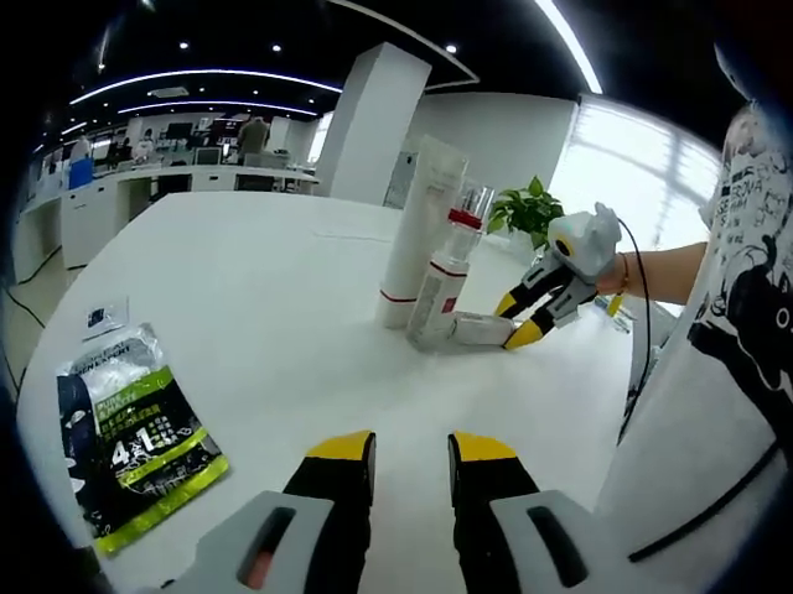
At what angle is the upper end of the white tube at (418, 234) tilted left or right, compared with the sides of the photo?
Right by 18 degrees.
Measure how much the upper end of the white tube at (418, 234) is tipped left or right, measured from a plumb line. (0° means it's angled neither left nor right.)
Left by 1 degree.
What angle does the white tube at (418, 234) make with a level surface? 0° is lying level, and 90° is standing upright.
88 degrees.
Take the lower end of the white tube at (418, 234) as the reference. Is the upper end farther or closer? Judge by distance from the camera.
Closer.
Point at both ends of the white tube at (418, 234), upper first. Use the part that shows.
(448, 142) and (389, 328)
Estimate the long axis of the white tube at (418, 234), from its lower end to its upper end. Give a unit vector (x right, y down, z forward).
x=0.27, y=-0.88, z=-0.39
